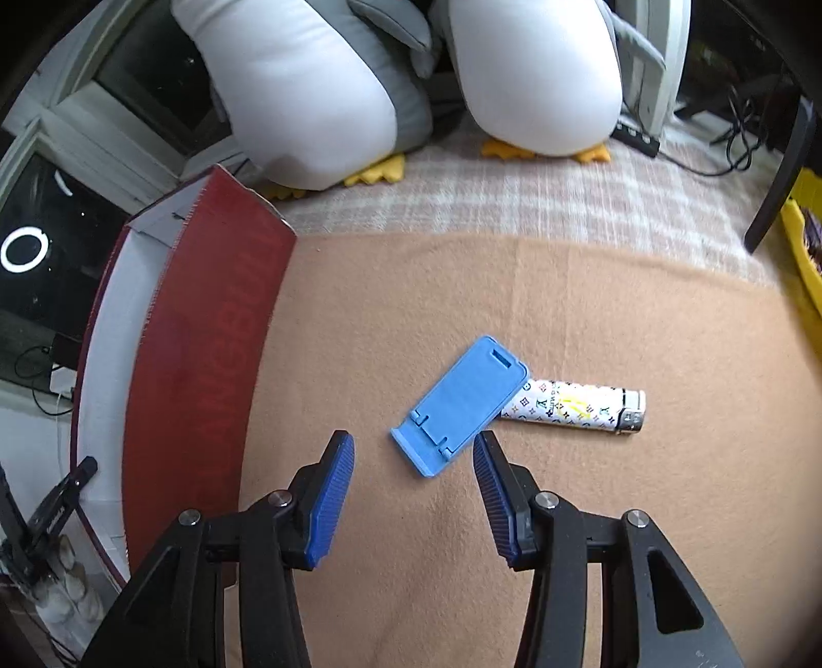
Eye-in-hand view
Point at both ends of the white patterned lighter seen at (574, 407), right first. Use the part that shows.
(645, 416) and (502, 397)
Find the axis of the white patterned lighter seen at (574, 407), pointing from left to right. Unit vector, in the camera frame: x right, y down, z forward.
[0.93, 0.10, -0.34]
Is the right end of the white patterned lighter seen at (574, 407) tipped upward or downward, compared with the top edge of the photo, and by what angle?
Down by 8°.
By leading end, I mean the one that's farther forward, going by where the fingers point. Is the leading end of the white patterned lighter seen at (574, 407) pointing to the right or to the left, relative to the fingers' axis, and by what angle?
Left by 69°.
